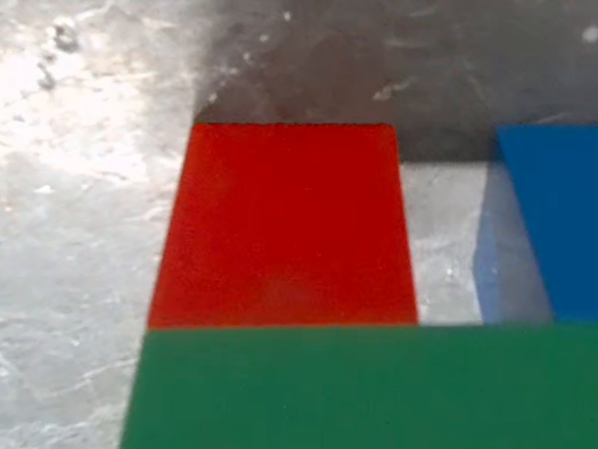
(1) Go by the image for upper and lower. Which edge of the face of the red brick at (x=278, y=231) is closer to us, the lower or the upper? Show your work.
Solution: Normal (right, down, forward): (-0.01, -0.72, -0.69)
Result: lower
